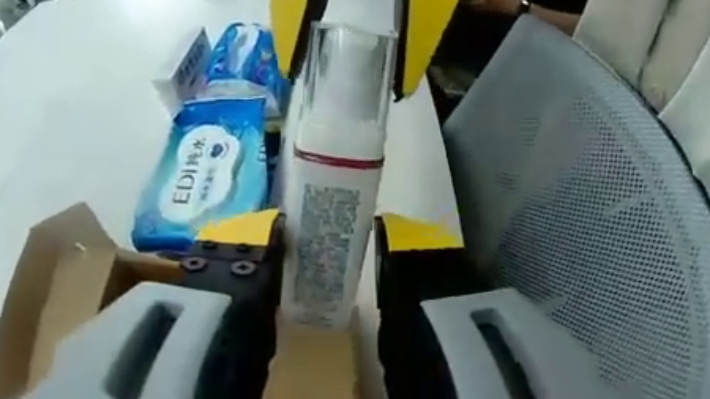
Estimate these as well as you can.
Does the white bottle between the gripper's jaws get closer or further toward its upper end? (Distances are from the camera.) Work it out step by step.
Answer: Ends: upper (352, 27); lower (315, 324)
Axis, lower to upper (right, down, forward): (0.13, -0.91, -0.40)
Result: closer
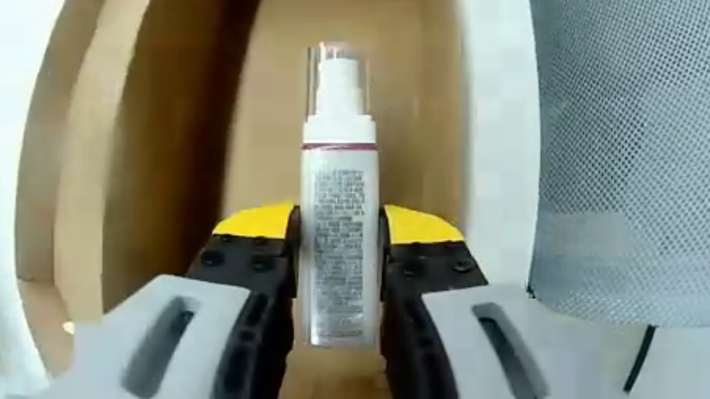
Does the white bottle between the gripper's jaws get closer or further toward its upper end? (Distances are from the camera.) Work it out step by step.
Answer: Ends: upper (340, 43); lower (340, 346)
Axis, lower to upper (right, down, forward): (-0.01, -0.99, 0.11)
Result: further
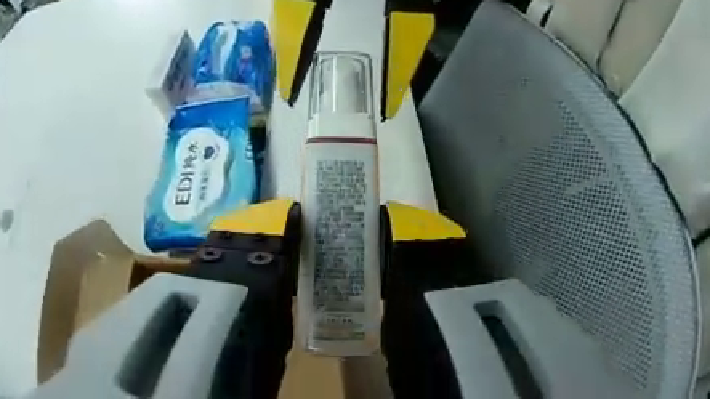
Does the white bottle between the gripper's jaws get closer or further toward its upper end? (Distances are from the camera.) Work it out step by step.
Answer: Ends: upper (341, 53); lower (339, 356)
Axis, lower to upper (right, down, forward): (-0.01, -0.97, 0.24)
Result: further
